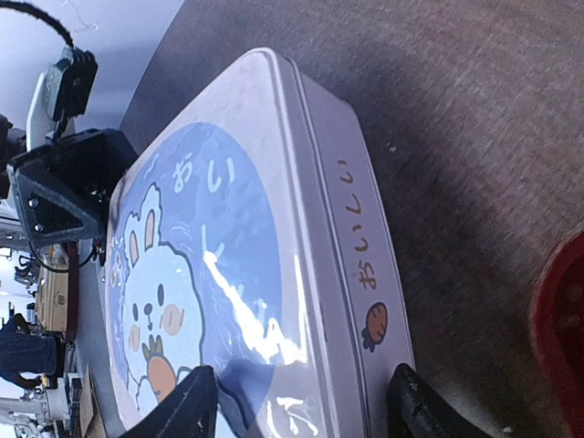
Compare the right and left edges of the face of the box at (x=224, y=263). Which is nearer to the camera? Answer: Right.
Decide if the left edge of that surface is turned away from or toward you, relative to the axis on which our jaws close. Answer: Away.
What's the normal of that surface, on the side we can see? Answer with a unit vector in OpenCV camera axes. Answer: [-0.64, -0.17, -0.75]
